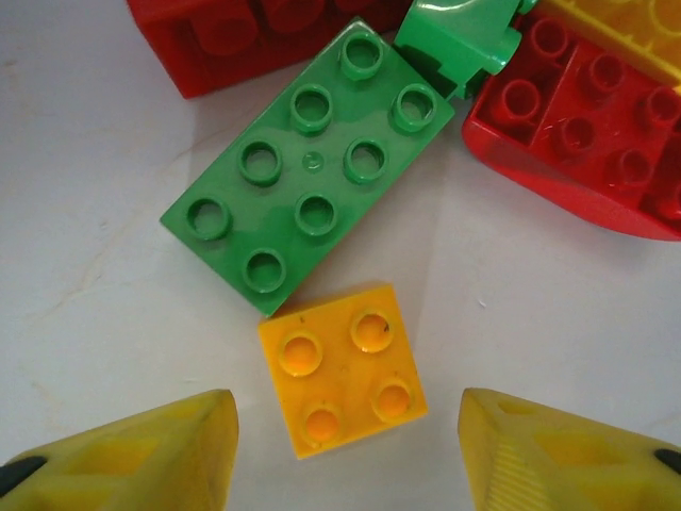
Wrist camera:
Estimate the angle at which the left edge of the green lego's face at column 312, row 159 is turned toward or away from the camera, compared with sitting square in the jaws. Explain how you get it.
Normal (right, down, forward): [0.12, 0.02, -0.99]
Line between the fingertips: [1.00, -0.02, -0.02]
Result: Toward by 8 degrees
